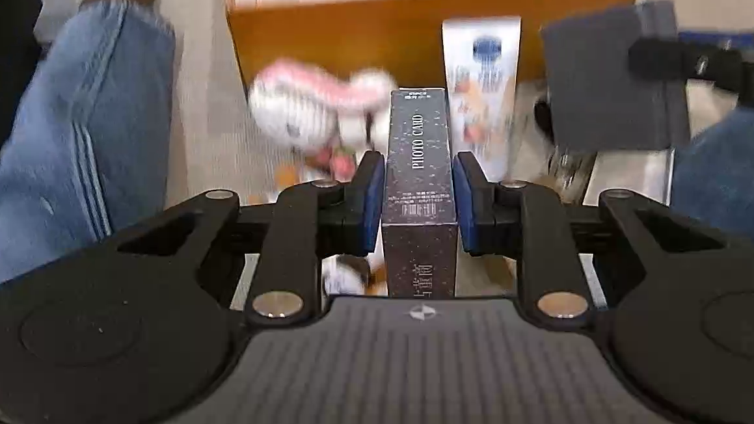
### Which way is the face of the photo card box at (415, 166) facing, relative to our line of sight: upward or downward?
Up

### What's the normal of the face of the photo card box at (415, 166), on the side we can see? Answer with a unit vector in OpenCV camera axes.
[-0.14, -0.61, -0.78]

